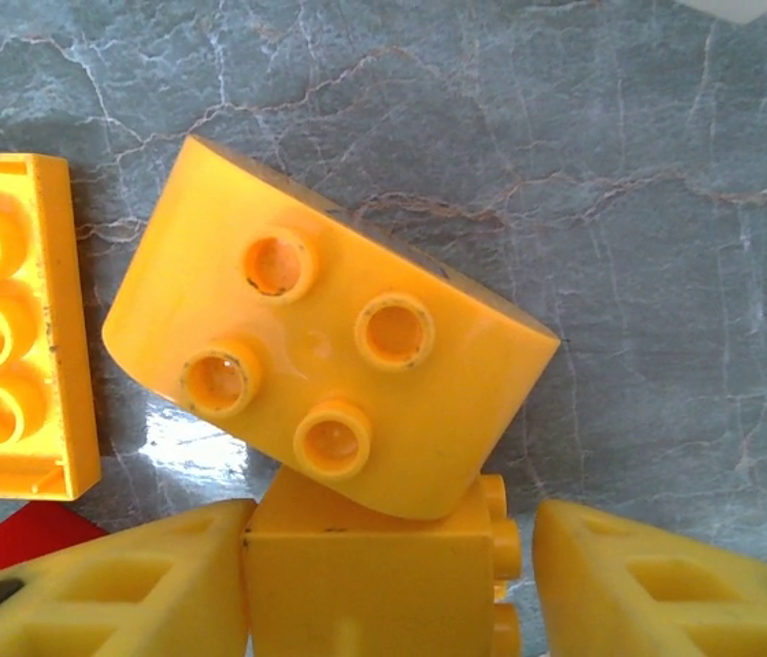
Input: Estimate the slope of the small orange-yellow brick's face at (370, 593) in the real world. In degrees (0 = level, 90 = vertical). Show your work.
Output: Normal (right, down, forward): [-0.07, 0.17, -0.98]
Up: [-0.08, 0.19, -0.98]
Result: 2 deg
